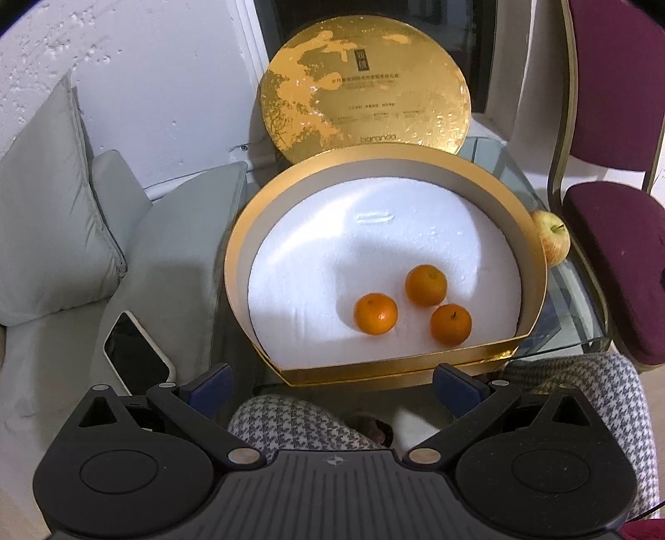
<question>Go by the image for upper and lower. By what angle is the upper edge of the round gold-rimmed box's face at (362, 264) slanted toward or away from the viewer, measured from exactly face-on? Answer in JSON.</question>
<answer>{"direction": "away", "degrees": 36}</answer>
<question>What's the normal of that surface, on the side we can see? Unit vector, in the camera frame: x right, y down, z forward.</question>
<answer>[-0.14, -0.57, -0.81]</answer>
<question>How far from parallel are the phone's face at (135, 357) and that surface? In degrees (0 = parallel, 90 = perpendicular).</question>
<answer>8°.</answer>
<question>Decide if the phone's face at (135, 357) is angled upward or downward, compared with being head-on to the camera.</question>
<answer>Up.</answer>
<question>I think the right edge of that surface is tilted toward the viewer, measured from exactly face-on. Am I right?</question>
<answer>Yep.</answer>
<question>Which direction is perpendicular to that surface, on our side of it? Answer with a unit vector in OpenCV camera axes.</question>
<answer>[-0.22, -0.46, -0.86]</answer>
